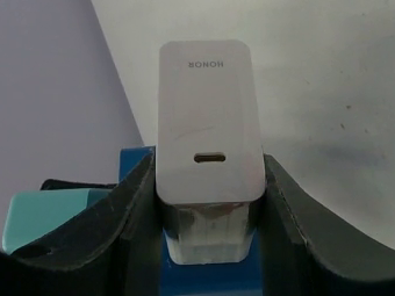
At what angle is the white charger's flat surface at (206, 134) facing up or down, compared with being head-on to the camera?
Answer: Up by 28 degrees
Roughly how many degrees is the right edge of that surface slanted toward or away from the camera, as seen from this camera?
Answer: Away by 2 degrees
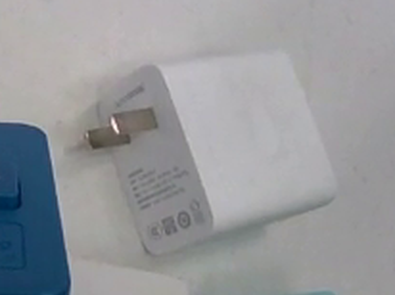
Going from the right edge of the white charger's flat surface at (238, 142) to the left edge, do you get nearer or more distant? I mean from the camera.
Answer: Nearer
